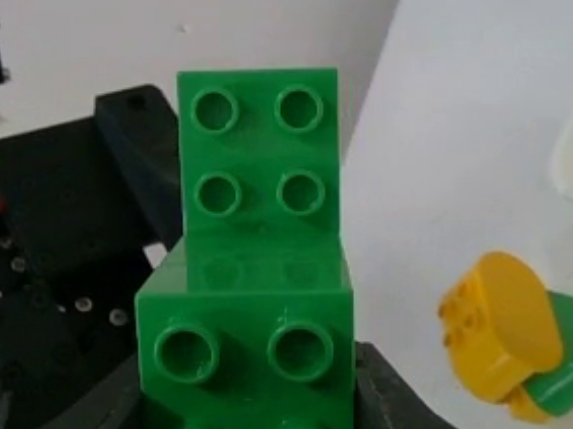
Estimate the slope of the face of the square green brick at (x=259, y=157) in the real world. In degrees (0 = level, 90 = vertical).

73°

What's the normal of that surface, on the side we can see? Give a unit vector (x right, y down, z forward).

[0.02, 0.05, -1.00]

